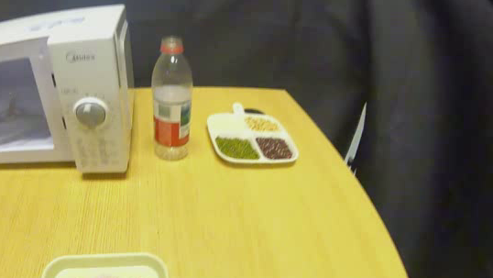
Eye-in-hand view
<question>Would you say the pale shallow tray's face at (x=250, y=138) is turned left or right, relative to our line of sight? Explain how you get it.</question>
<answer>Normal (right, down, forward): (0.13, -0.78, -0.61)
Result: right</answer>
